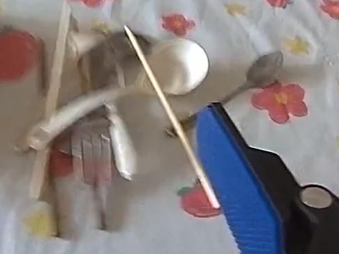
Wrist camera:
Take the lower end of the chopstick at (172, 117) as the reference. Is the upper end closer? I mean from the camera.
No
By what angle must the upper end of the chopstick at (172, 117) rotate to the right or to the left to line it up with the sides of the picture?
Turn it 27° right
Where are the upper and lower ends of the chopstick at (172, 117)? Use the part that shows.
(125, 25) and (217, 209)
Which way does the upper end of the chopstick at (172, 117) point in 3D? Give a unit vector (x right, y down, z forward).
(-0.39, -0.78, 0.49)
